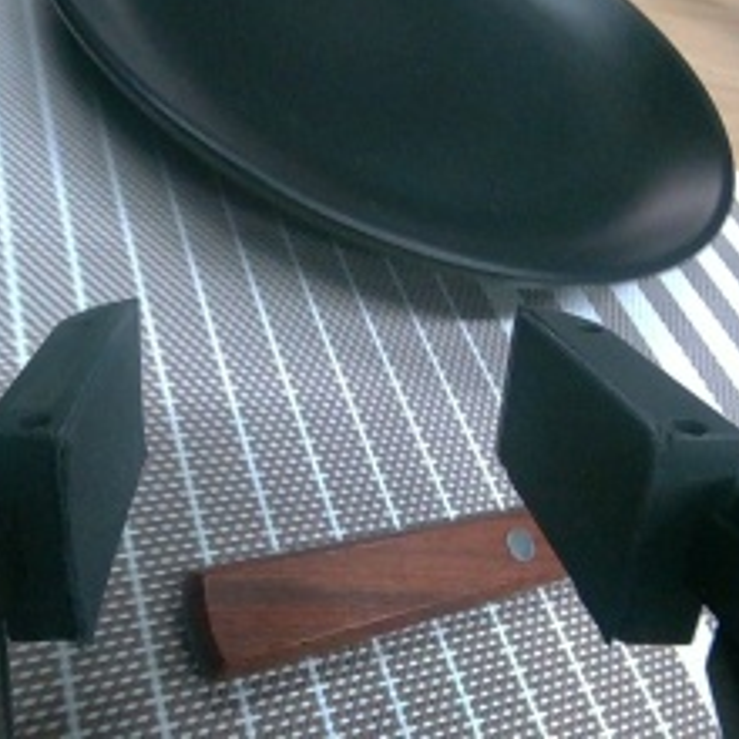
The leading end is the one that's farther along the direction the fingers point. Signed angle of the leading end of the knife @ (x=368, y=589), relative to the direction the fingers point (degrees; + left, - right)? -65
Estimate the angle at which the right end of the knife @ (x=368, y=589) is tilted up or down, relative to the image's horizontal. up by 15°
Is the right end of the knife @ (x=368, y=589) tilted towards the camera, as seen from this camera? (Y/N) N
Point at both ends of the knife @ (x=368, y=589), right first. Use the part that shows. (x=552, y=538) and (x=188, y=637)
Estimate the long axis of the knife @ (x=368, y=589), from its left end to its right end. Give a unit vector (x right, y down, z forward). (0.83, -0.10, 0.55)
